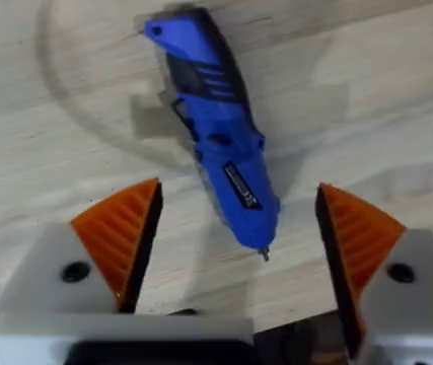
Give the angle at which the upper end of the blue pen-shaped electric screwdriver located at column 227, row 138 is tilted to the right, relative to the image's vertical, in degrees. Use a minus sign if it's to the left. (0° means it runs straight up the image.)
-18
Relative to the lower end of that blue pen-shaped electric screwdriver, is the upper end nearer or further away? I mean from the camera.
nearer
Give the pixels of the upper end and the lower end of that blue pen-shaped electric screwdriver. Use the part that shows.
column 185, row 8 and column 265, row 260
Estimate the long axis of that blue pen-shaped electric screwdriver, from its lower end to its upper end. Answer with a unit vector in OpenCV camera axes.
(-0.30, -0.86, -0.42)
